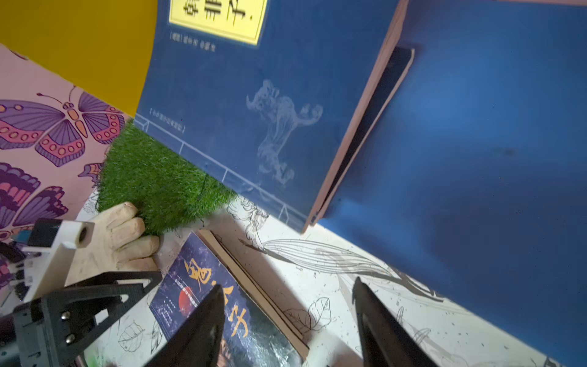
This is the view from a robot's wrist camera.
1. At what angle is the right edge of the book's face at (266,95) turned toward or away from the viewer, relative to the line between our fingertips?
25° toward.
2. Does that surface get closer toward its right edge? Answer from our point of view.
Yes.
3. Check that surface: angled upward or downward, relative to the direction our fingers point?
Up.
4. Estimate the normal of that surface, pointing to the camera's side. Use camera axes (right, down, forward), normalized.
(-0.39, -0.02, -0.92)
